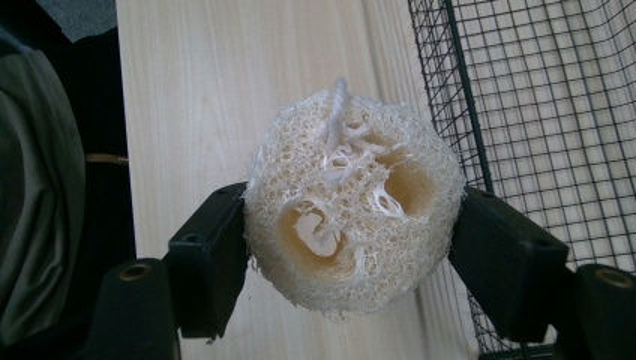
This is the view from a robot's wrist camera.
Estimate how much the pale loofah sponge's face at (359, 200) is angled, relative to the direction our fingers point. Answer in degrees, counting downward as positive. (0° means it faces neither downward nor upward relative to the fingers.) -13
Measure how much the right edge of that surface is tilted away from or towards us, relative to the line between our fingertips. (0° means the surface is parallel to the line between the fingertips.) 2 degrees away from us
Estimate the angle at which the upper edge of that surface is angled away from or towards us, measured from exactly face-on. 9 degrees towards us
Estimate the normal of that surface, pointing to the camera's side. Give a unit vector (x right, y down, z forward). x=0.04, y=0.09, z=-1.00
